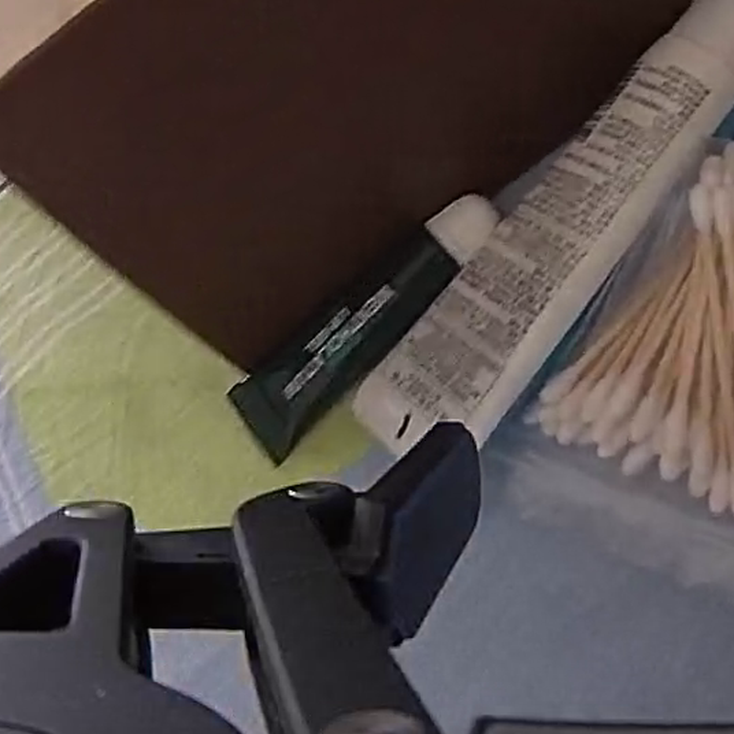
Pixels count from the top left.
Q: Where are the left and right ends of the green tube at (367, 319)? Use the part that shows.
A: (248, 435) and (488, 204)
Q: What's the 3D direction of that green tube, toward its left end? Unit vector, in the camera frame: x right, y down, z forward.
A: (-0.71, 0.68, 0.18)
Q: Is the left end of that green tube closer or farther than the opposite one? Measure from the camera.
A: Farther
